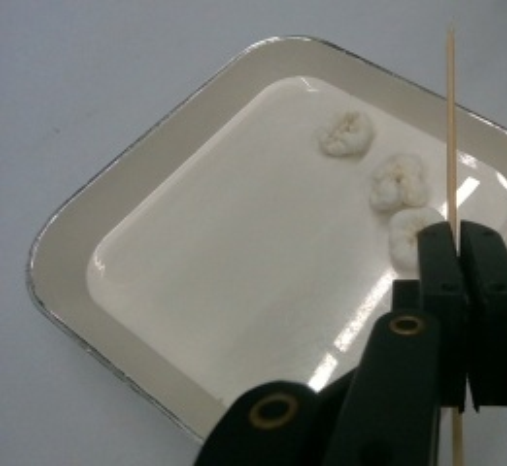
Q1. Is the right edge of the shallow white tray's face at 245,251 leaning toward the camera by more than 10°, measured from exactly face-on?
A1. Yes

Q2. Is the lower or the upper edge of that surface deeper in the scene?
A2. Upper

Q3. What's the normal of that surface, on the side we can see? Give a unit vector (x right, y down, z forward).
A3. (-0.30, -0.43, -0.85)

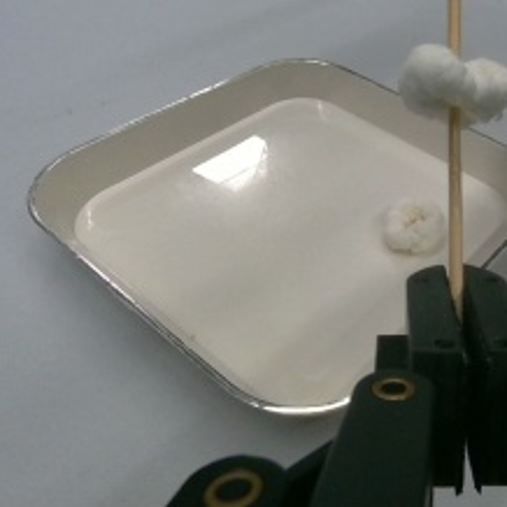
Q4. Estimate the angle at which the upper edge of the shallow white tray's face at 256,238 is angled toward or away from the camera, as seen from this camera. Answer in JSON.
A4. {"direction": "away", "degrees": 44}

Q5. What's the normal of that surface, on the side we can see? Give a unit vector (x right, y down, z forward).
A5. (-0.12, -0.67, -0.73)

